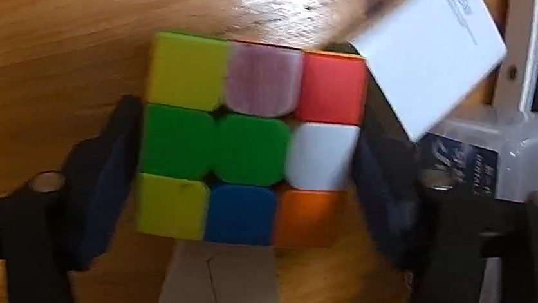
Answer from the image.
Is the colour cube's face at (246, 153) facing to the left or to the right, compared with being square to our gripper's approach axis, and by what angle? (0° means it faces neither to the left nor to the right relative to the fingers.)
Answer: Right by 3 degrees.
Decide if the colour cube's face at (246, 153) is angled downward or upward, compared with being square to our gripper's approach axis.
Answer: Up.
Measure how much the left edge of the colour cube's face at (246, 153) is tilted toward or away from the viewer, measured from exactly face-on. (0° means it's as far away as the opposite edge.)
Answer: Toward by 5 degrees.
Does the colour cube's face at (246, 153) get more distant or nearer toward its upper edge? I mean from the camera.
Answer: Nearer.
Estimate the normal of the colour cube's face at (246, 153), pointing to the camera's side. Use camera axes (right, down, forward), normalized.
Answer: x=0.14, y=0.29, z=-0.95
